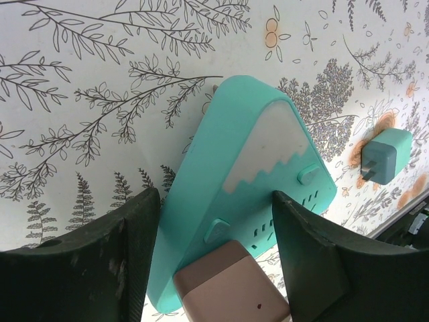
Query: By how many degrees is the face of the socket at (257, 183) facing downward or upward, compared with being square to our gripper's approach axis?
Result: Upward by 14°
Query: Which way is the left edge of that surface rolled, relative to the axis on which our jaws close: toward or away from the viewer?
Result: Toward the viewer
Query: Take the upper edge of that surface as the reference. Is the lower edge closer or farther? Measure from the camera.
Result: Farther
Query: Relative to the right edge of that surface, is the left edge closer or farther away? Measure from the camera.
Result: Closer
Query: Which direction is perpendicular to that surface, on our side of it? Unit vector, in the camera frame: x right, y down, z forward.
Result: (0.54, 0.48, -0.69)
